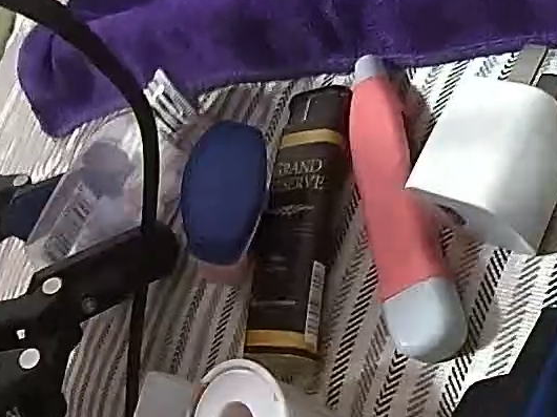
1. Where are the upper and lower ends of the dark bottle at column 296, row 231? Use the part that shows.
column 331, row 82 and column 277, row 382
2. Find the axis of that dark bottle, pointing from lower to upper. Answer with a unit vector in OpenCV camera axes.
(0.22, -0.90, 0.37)
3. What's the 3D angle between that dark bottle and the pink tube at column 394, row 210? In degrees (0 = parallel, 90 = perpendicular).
23 degrees
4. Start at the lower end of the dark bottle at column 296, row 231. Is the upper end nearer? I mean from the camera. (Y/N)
N
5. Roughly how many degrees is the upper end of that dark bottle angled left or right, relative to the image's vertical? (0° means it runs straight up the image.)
Right by 10 degrees
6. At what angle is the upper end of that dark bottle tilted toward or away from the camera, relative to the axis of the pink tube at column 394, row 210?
Toward the camera by 14 degrees
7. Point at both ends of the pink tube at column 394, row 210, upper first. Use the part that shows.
column 362, row 58 and column 438, row 360
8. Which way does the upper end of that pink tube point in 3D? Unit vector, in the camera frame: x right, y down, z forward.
(-0.09, -0.80, 0.60)
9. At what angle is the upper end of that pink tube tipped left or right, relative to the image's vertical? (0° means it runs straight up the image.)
Left by 14 degrees
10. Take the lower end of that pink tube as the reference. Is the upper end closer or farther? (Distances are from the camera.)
Farther
